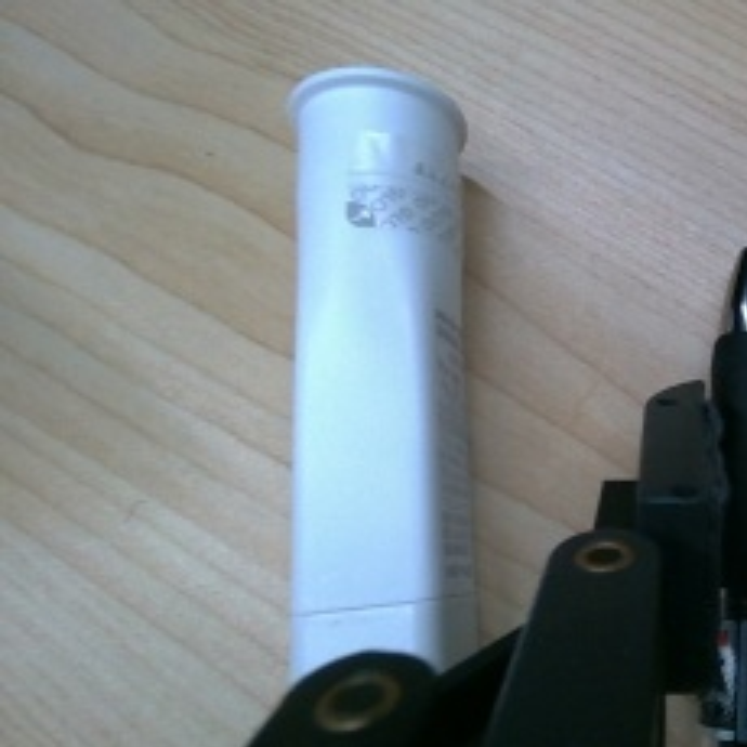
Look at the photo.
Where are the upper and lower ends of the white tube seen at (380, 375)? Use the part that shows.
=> (386, 70) and (377, 677)
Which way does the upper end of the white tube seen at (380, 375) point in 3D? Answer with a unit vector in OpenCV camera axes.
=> (0.02, -0.97, 0.24)
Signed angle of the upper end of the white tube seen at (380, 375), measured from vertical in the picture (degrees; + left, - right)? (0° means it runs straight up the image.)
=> -1
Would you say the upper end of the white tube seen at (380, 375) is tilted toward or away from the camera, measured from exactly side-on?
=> Away
